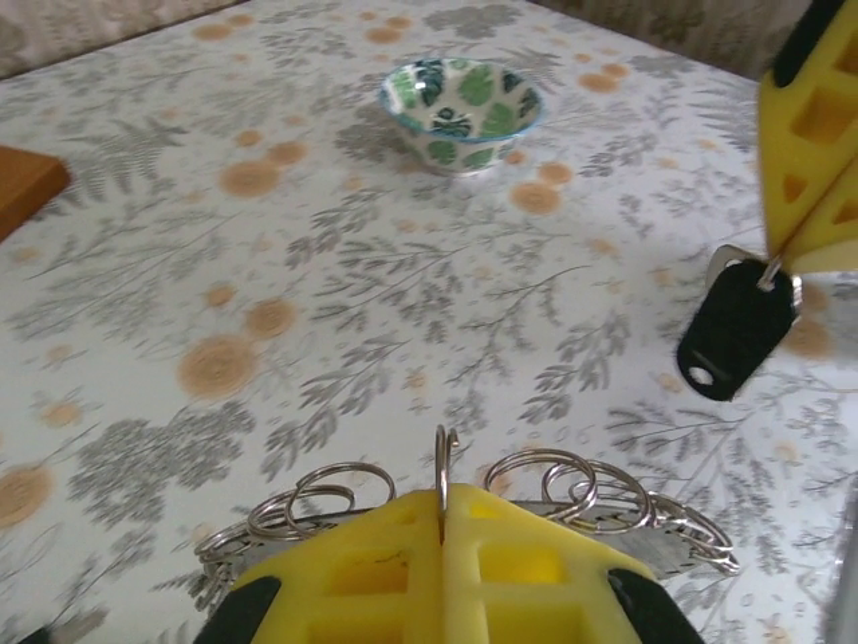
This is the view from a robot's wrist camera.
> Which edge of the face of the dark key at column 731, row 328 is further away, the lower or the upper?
lower
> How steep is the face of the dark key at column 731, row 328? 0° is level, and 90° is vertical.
81 degrees
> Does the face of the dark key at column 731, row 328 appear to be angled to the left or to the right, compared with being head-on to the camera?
left
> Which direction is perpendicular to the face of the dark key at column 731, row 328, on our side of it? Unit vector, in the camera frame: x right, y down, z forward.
(-0.83, 0.27, -0.49)
